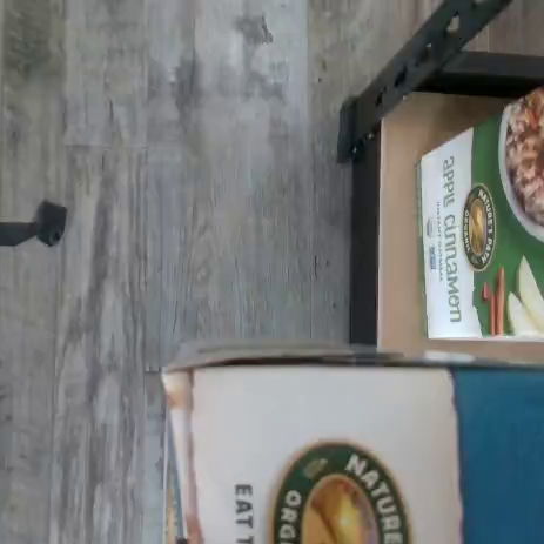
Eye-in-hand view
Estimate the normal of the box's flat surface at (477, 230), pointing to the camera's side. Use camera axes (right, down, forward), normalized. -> [-0.97, 0.02, -0.22]
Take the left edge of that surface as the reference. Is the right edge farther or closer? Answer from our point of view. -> Closer
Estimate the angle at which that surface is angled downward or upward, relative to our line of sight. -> 0 degrees
